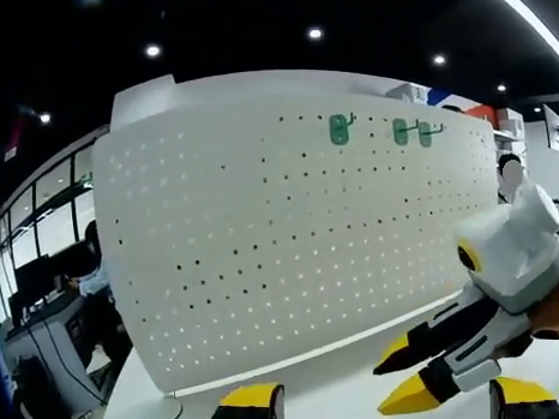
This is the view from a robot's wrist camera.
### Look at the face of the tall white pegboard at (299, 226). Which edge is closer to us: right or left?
the left edge

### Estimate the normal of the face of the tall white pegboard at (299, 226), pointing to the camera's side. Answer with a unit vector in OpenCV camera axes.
x=0.17, y=0.01, z=-0.99

